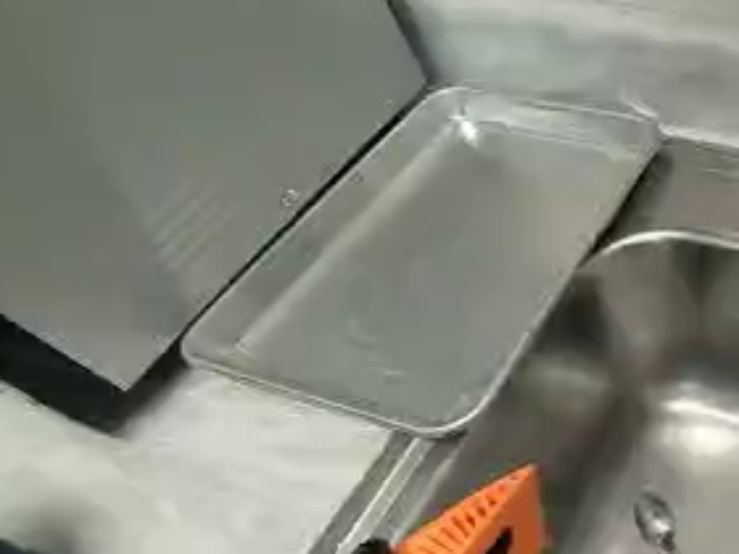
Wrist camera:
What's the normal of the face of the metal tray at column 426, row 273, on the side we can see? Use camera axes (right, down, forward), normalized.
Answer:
x=-0.43, y=-0.64, z=-0.63
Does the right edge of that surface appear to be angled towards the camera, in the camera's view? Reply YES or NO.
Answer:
YES
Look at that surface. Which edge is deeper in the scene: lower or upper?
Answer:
upper
